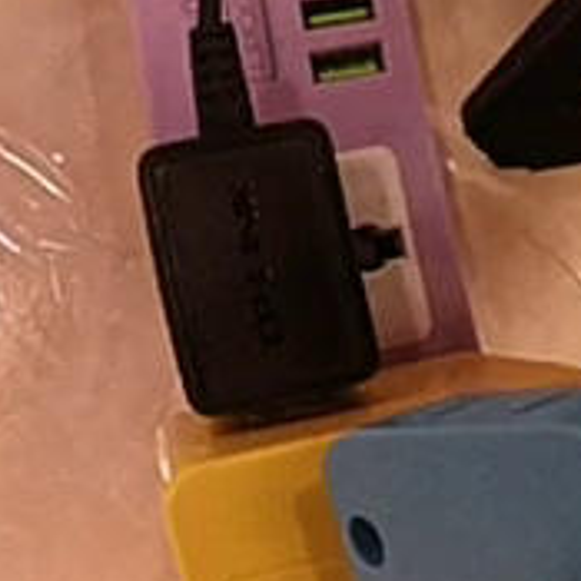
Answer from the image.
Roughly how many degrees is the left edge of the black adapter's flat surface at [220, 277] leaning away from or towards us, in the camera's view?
2° towards
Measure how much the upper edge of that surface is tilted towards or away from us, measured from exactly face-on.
0°
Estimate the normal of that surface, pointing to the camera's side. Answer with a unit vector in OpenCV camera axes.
(0.10, 0.02, -1.00)
